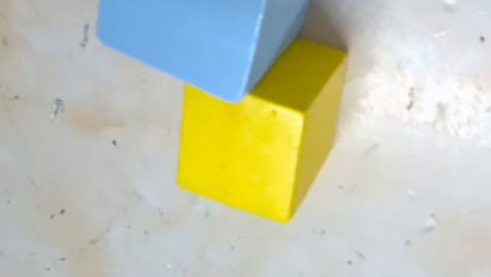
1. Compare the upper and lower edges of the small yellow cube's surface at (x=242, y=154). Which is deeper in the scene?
The lower edge
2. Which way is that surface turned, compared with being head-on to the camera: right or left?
Left
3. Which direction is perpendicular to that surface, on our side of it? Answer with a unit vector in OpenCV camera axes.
x=-0.41, y=0.49, z=-0.77
